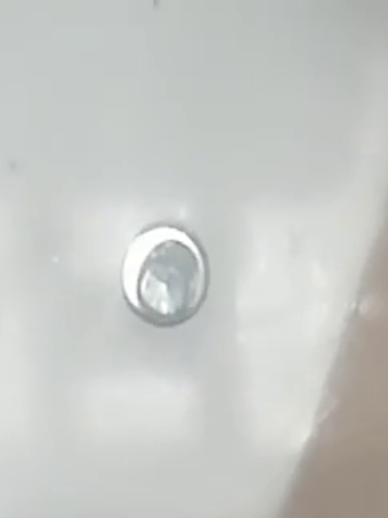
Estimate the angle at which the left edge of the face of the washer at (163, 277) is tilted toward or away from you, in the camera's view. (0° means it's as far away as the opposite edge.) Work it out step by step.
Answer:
Normal (right, down, forward): (0.06, 0.07, -1.00)
Result: 2° toward
